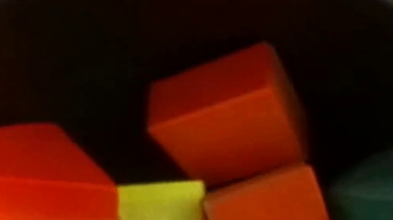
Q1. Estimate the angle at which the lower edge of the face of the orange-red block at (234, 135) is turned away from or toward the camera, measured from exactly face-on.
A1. 37 deg away

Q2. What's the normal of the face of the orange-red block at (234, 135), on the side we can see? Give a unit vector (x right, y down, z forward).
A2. x=-0.03, y=0.56, z=-0.83

